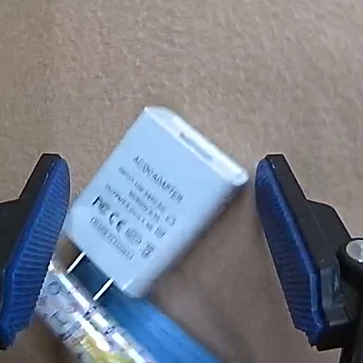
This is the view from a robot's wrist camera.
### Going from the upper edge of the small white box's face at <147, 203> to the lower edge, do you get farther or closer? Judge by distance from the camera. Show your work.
Normal (right, down, forward): (-0.36, 0.11, -0.93)
Result: Farther.

